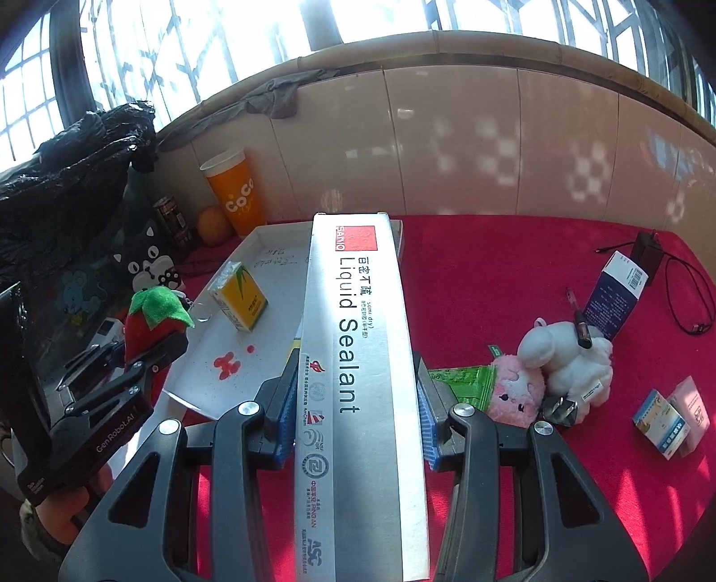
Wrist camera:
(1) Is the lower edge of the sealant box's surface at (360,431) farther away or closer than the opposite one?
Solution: closer
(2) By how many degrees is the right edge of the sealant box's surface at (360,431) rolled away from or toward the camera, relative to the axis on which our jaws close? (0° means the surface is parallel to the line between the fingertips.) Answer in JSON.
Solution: {"direction": "away", "degrees": 1}
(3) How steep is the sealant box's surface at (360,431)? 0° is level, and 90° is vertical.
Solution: 13°
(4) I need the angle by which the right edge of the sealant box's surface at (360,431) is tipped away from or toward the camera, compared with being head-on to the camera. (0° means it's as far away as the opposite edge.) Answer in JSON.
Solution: {"direction": "away", "degrees": 2}
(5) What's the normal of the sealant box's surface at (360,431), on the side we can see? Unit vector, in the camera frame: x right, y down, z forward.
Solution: [0.03, -0.68, -0.73]
